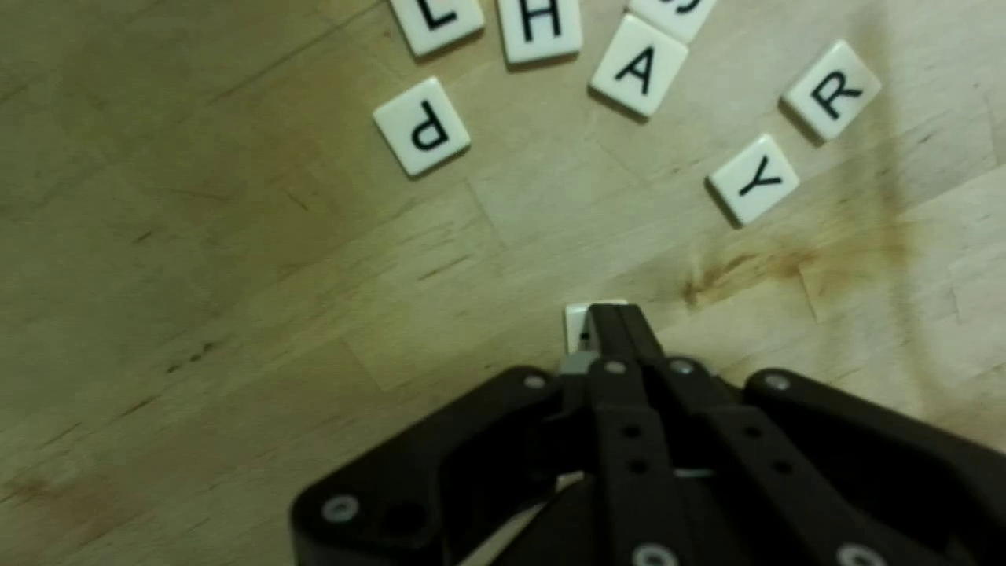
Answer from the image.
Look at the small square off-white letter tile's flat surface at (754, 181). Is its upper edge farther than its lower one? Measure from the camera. no
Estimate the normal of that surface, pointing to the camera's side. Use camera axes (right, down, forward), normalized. x=0.04, y=0.36, z=-0.93
